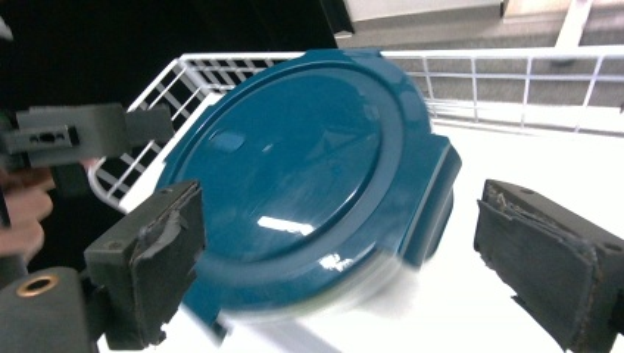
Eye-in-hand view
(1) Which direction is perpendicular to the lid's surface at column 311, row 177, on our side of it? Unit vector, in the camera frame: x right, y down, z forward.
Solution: [-0.44, -0.53, -0.72]
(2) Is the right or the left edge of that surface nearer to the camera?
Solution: Right.
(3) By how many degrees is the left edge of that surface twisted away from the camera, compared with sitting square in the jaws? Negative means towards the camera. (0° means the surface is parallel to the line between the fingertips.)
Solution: 27
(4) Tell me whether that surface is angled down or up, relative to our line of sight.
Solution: Up.
